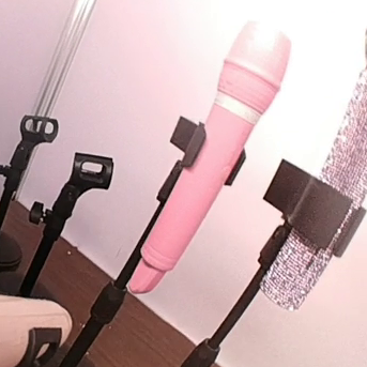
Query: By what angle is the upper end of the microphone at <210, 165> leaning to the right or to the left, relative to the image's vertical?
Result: right by 27°
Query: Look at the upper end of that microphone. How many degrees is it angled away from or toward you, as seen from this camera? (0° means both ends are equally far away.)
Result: toward by 11°
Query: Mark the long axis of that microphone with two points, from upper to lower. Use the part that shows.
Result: <271, 28> and <136, 294>
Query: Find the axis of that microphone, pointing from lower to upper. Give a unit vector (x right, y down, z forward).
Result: [0.46, -0.86, -0.24]
